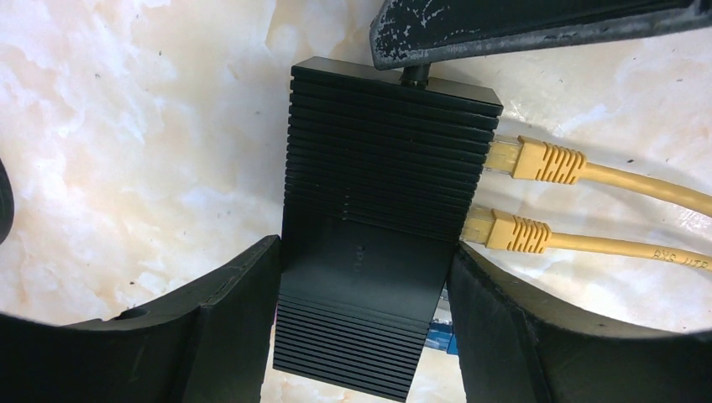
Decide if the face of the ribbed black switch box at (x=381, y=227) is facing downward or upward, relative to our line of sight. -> Down.
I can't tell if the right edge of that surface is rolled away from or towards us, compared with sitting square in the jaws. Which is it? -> Towards.
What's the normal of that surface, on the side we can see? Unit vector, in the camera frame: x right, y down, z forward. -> [-0.17, 0.43, -0.89]
